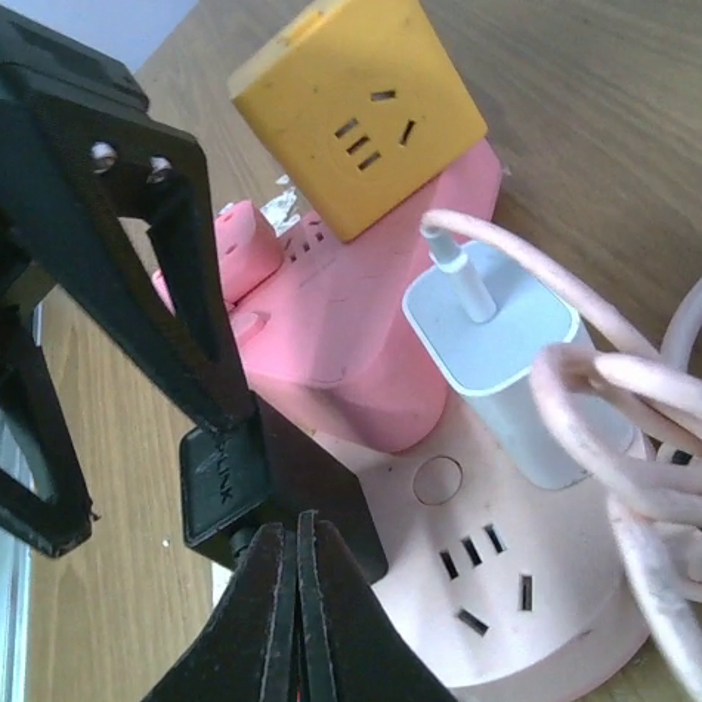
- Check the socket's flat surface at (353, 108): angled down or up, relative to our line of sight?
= down
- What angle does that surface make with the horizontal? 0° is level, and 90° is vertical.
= 80°
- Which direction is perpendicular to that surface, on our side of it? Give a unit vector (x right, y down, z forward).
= (0.23, 0.57, -0.79)
